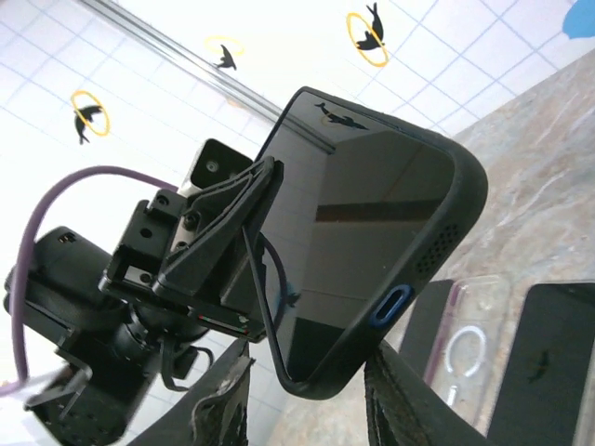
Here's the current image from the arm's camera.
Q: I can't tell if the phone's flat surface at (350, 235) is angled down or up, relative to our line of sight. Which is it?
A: Up.
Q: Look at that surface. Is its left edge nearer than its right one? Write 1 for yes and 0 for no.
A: 0
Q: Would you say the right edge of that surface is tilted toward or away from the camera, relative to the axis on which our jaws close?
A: Toward the camera.
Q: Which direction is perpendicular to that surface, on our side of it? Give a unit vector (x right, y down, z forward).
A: (-0.83, -0.39, -0.39)
